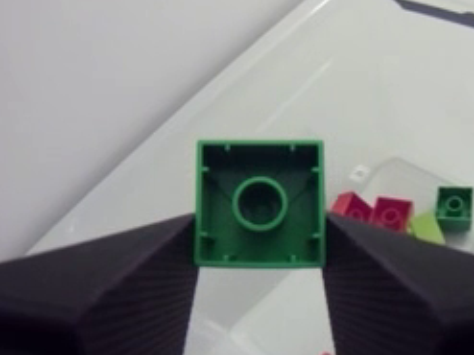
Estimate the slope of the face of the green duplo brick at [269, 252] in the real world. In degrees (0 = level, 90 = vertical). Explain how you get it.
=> Normal (right, down, forward): x=-0.05, y=-0.23, z=-0.97
Up: x=-0.35, y=-0.59, z=-0.73
Result: 31 degrees
